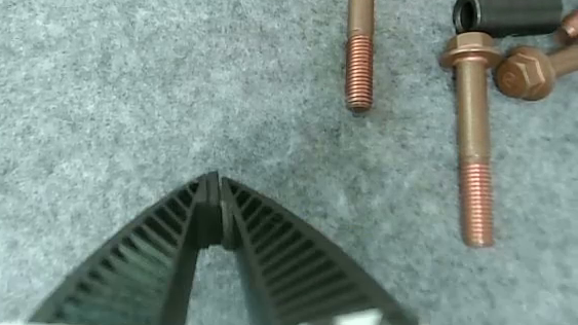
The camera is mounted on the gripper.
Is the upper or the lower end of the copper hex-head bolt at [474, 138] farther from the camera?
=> the upper end
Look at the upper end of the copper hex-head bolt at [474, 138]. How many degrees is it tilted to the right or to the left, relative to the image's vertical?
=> to the left by 2 degrees
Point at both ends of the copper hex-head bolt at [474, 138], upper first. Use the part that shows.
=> [471, 32] and [478, 246]
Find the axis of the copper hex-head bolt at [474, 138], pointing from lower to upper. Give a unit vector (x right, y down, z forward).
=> x=0.08, y=-0.98, z=0.16
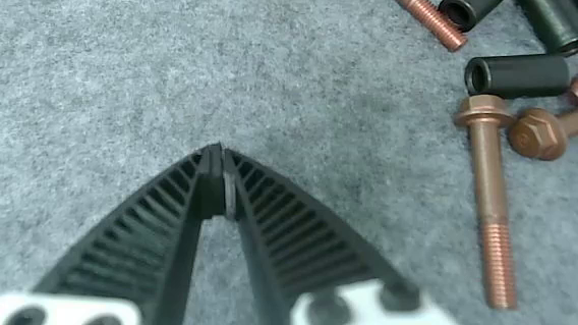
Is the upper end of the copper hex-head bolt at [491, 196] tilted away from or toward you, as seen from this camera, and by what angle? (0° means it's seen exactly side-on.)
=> away from me by 12 degrees
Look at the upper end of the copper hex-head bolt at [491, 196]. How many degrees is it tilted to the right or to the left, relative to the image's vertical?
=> to the left by 6 degrees
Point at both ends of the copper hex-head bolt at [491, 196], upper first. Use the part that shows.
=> [480, 95] and [502, 309]
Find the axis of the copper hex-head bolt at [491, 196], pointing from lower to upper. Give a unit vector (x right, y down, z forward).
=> x=0.08, y=-0.96, z=0.25
